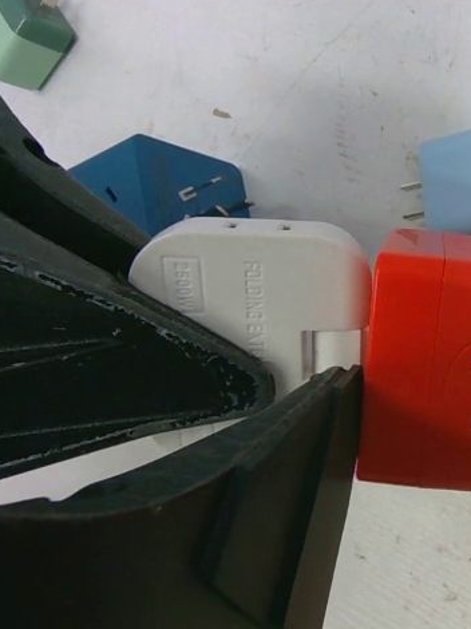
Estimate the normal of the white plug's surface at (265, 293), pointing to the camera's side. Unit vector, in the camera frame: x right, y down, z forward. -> [-0.18, 0.33, -0.93]
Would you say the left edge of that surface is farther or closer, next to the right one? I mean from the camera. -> farther
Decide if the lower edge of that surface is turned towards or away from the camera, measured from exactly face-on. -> away
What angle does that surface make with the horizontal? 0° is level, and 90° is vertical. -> 38°
